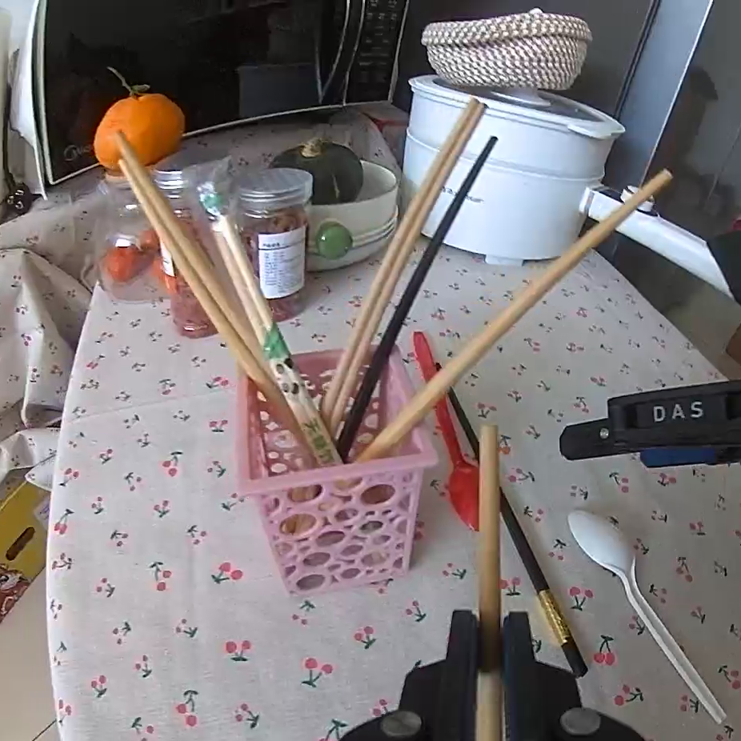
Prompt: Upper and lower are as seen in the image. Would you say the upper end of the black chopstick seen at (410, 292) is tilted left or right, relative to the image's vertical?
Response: right

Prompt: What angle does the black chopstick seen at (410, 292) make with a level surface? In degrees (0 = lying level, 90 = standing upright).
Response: 46°

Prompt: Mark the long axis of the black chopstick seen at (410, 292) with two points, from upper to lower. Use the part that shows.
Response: (494, 136) and (339, 457)

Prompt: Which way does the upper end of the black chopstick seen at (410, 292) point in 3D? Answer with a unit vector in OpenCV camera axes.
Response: x=0.39, y=-0.92, z=0.00

